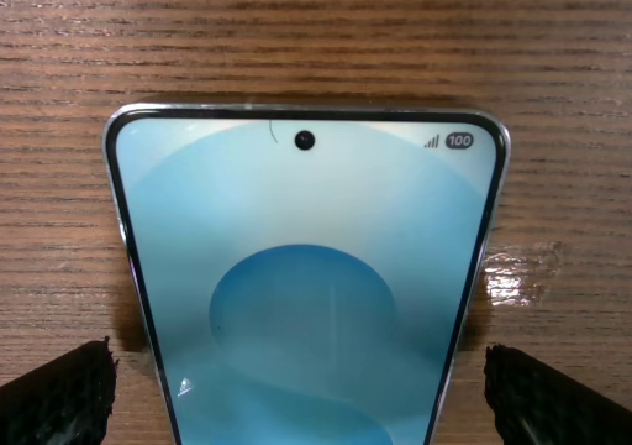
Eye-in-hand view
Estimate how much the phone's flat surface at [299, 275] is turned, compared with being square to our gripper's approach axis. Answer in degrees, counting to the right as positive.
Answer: 1
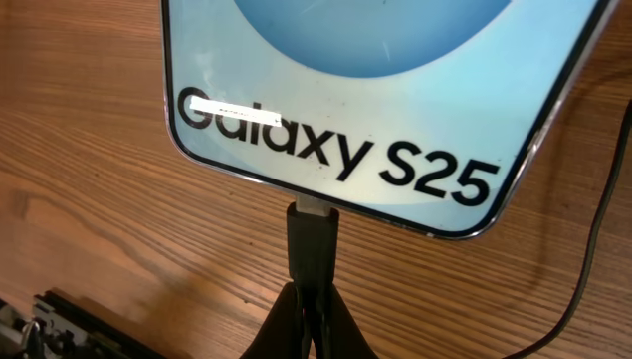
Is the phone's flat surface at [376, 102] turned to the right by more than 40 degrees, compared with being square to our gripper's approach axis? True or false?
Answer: False.
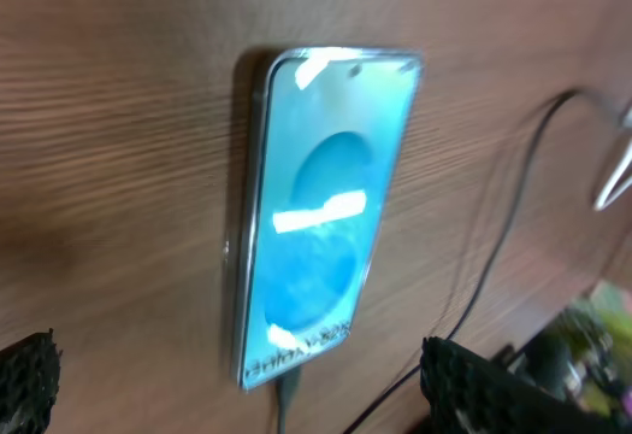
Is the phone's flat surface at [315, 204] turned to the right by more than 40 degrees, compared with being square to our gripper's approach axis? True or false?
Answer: False.
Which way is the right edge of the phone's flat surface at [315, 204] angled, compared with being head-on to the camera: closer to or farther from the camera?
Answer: Farther from the camera.
